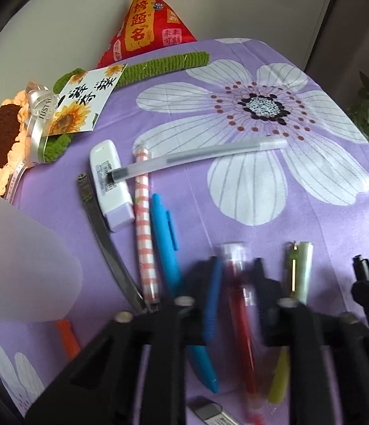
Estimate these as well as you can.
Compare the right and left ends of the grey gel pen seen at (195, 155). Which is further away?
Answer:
The right end.
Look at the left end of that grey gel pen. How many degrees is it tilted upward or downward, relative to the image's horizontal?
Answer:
Downward by 12 degrees.
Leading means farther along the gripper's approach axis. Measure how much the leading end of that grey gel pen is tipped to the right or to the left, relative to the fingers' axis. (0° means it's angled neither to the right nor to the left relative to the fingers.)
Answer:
To the right by 64 degrees.
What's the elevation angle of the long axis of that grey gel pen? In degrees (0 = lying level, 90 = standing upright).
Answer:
9 degrees.
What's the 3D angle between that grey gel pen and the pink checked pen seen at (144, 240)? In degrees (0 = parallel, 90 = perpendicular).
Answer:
79 degrees.
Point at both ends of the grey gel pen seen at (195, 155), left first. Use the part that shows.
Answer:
(105, 178) and (287, 141)
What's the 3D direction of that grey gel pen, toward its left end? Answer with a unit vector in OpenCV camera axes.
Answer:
x=-0.95, y=0.27, z=-0.13
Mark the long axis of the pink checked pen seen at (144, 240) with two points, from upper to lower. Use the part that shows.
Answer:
(142, 173) and (153, 305)
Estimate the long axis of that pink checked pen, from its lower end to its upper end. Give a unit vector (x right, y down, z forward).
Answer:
x=-0.11, y=-0.92, z=0.37
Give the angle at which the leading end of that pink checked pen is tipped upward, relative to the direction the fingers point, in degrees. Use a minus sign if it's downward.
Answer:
55
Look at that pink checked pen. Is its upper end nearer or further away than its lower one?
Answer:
Further away.
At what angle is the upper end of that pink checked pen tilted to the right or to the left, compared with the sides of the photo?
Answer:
To the left by 5 degrees.
